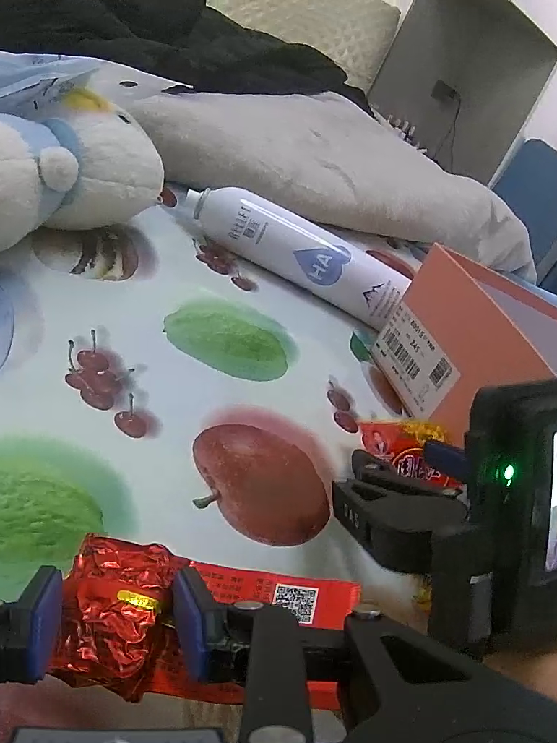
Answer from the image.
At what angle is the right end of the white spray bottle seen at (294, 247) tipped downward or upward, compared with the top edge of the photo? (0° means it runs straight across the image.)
27 deg downward
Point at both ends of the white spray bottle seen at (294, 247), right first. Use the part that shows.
(398, 305) and (185, 196)
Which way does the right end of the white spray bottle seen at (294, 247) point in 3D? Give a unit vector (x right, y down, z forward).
x=0.88, y=0.45, z=0.12
